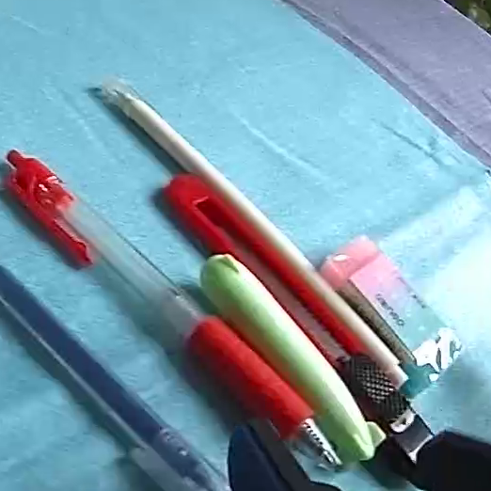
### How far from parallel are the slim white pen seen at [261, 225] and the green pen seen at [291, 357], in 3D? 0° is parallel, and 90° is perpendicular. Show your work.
Ends: right [405, 380]; left [104, 82]
Axis, left to right (right, down, forward): x=0.63, y=0.64, z=-0.43
Other ends: upper [208, 259]; lower [370, 457]
Other axis, lower to upper: x=-0.65, y=-0.68, z=0.34
Result: 6 degrees

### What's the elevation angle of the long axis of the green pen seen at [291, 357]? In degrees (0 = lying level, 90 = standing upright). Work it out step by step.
Ends: lower [370, 457]; upper [208, 259]
Axis, upper to lower (right, down, forward): x=0.65, y=0.68, z=-0.34
Up: x=0.23, y=-0.64, z=-0.73
Result: 2 degrees

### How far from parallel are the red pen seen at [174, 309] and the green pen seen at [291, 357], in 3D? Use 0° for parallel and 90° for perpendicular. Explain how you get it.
Ends: right [340, 461]; left [2, 160]
Axis, left to right (right, down, forward): x=0.75, y=0.56, z=-0.37
Other ends: upper [208, 259]; lower [370, 457]
Other axis, lower to upper: x=-0.65, y=-0.68, z=0.34
Result: 9 degrees

